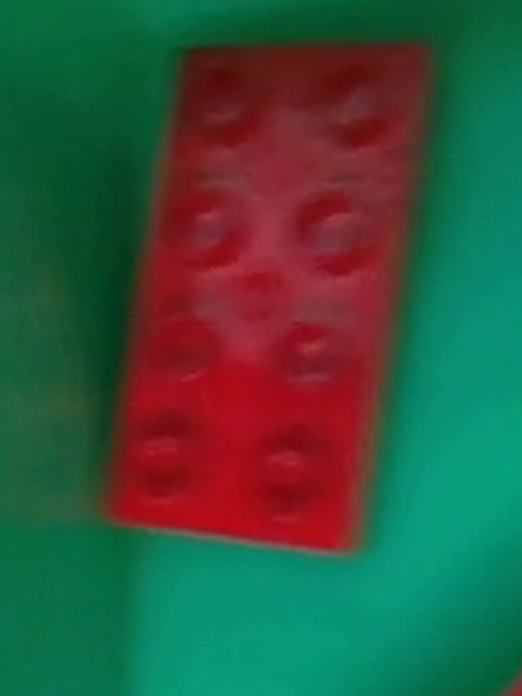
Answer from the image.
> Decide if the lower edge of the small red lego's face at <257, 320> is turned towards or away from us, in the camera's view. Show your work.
Normal (right, down, forward): (-0.18, -0.15, -0.97)
Result: Towards.
